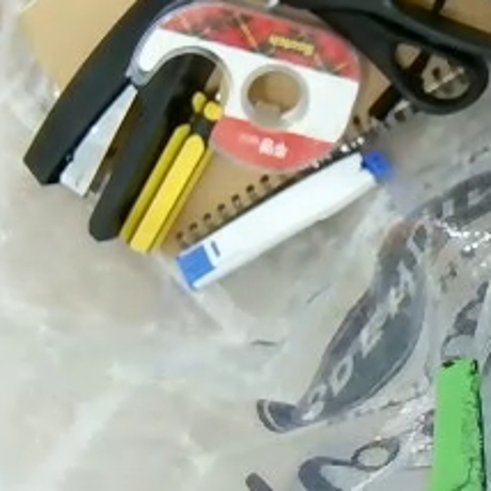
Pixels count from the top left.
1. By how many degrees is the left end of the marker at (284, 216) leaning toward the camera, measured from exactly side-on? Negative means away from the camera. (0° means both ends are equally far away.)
-14
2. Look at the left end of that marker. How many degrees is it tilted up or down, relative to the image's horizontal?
31° down
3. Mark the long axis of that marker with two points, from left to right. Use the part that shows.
(184, 277) and (384, 156)
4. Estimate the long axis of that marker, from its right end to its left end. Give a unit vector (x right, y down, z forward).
x=-0.82, y=0.49, z=0.29
